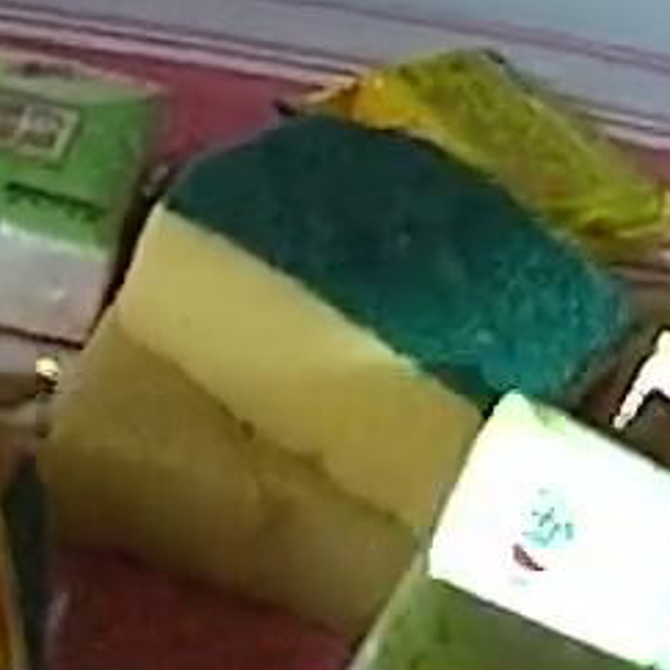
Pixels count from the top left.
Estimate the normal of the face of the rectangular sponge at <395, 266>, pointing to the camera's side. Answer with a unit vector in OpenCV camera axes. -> x=0.35, y=-0.68, z=-0.64
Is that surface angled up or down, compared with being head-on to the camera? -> up
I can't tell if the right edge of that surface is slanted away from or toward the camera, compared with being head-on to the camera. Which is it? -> away from the camera
